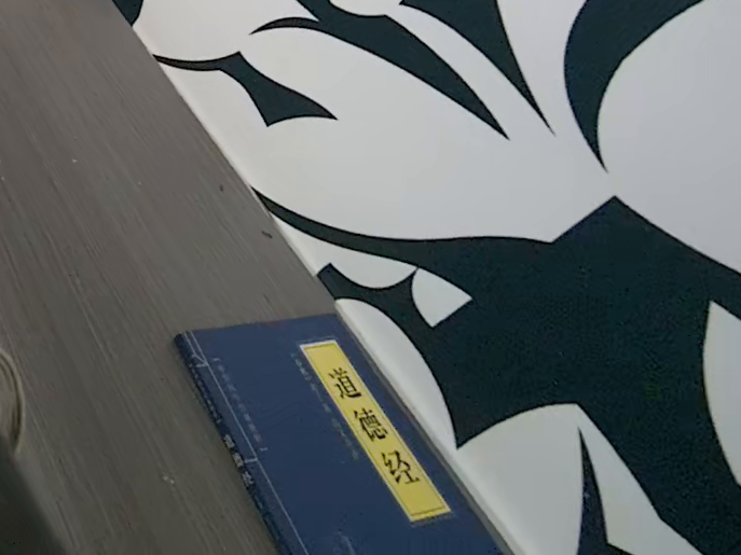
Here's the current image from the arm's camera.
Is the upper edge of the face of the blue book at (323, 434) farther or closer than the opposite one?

Farther

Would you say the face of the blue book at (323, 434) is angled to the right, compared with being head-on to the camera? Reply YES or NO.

YES

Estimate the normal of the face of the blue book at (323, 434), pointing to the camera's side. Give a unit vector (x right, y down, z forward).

[0.58, -0.57, -0.58]

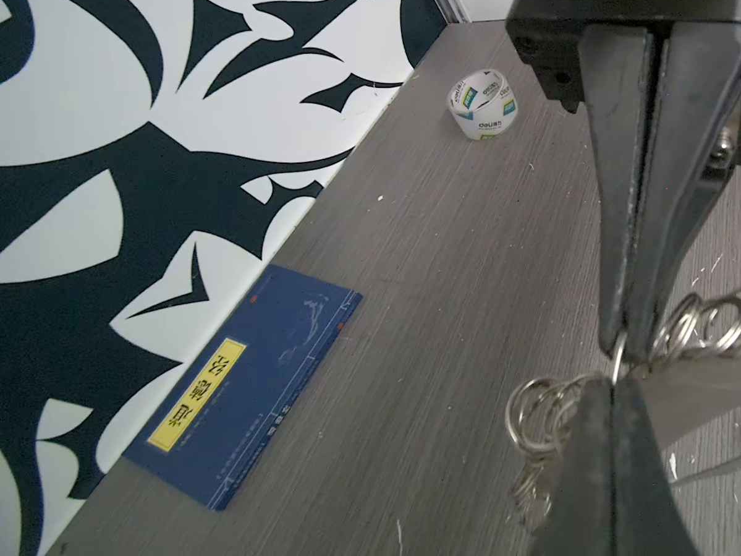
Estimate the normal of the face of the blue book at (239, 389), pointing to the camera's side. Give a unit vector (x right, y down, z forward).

[-0.55, -0.46, -0.70]

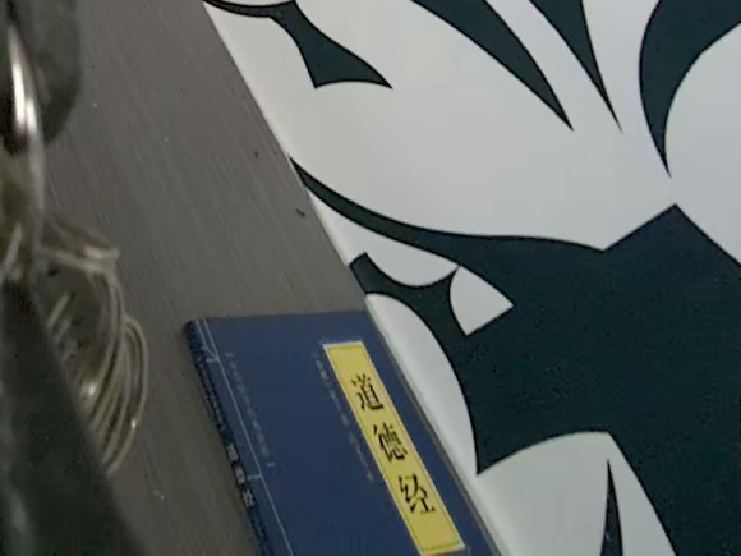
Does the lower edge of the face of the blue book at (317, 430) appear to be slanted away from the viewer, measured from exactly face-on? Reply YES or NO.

NO

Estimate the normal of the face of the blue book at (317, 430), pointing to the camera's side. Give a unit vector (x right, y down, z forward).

[0.63, -0.50, -0.60]

